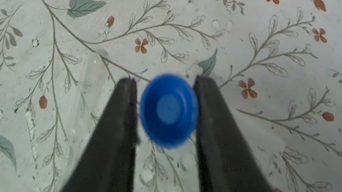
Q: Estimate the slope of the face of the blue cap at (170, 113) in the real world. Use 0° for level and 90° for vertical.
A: 19 deg
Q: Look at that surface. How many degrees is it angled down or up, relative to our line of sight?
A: Down by 11 deg
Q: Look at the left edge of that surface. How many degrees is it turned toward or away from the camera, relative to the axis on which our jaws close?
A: Away by 5 deg
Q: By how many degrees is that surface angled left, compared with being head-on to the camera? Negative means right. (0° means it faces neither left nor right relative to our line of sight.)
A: 4
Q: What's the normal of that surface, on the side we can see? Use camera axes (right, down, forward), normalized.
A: (-0.06, 0.15, -0.99)
